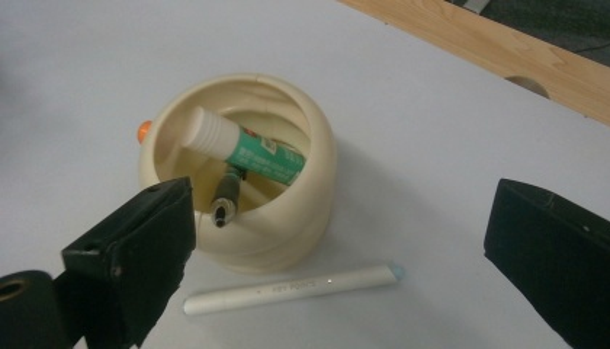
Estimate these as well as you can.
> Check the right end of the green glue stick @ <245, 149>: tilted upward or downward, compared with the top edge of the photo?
down
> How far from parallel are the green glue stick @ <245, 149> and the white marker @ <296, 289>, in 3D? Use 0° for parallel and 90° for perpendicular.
47°
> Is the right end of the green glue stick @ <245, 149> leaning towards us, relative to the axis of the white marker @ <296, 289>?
no
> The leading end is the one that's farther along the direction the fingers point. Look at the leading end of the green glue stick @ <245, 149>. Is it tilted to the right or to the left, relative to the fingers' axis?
right
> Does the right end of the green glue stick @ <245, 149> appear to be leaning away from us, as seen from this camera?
yes
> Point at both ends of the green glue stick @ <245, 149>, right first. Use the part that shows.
<300, 173> and <186, 124>
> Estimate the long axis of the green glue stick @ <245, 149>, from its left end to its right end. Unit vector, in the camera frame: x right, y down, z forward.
[0.71, 0.31, 0.63]
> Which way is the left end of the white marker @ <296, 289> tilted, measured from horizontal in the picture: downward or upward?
down
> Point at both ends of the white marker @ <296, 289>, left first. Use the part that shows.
<183, 306> and <403, 272>
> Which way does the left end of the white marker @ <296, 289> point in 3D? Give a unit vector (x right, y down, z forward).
[-0.99, 0.14, -0.03]
